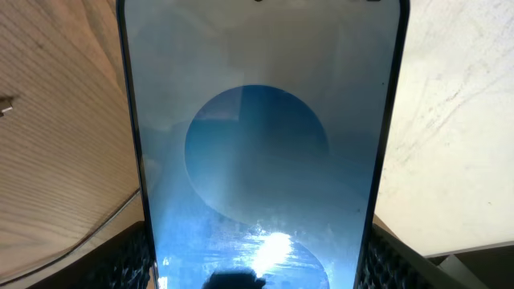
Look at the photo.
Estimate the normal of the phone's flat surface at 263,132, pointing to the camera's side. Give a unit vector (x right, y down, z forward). [-0.01, 0.31, -0.95]
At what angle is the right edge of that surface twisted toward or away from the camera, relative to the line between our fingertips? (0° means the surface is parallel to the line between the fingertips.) 0°.
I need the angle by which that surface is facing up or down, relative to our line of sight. Down by 15°.
